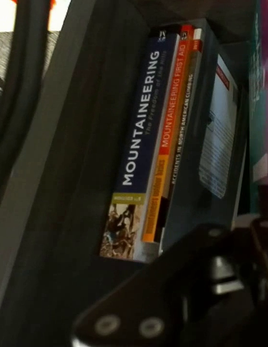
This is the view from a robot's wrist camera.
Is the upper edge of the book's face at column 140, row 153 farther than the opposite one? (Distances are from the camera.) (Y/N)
Y

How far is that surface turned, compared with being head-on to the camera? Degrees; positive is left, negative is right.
33

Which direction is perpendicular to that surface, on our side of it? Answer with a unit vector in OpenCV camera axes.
(-0.52, -0.33, -0.79)

